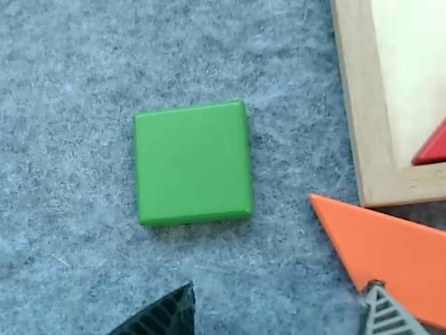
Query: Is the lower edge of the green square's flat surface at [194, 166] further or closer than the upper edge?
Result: closer
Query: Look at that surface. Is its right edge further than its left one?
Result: no
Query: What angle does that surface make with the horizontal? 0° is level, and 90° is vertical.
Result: 1°
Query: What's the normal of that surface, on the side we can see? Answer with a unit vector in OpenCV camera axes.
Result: x=-0.13, y=-0.23, z=-0.96
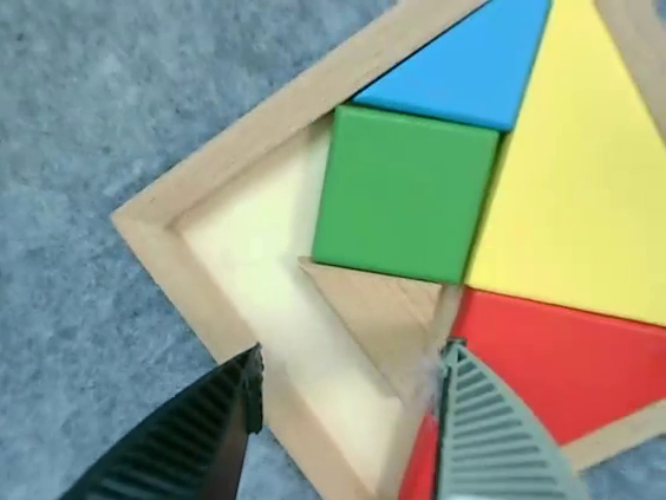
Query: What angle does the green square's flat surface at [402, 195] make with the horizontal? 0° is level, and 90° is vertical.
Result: 1°
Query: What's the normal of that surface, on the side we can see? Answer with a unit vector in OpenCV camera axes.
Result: x=-0.02, y=0.23, z=-0.97
